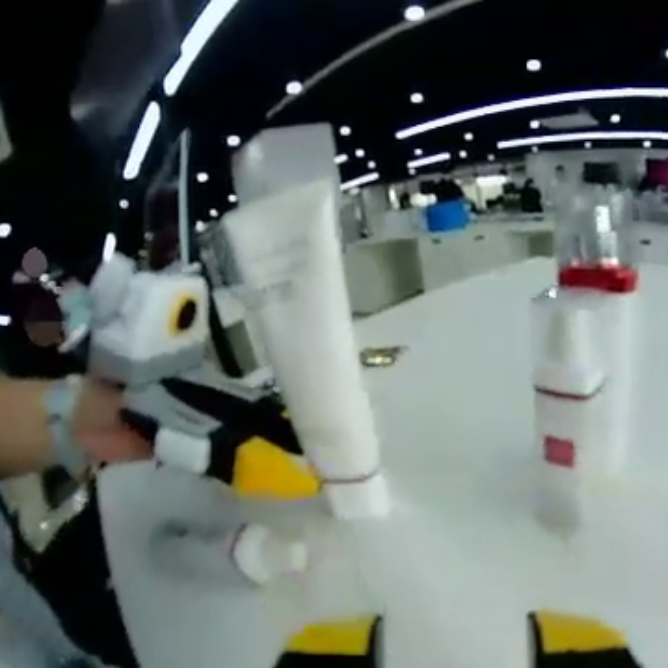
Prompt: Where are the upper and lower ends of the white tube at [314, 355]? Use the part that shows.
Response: [276, 190] and [367, 519]

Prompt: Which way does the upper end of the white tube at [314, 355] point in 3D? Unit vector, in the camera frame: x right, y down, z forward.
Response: [-0.25, -0.94, -0.25]

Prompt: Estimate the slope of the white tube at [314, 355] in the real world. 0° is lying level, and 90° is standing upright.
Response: 89°

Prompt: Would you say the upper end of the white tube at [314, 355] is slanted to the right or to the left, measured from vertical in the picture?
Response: left

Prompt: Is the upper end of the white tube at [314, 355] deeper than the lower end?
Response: no

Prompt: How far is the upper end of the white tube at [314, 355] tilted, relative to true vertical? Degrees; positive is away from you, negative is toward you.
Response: 0

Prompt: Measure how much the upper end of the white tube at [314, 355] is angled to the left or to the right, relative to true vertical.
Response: right by 1°

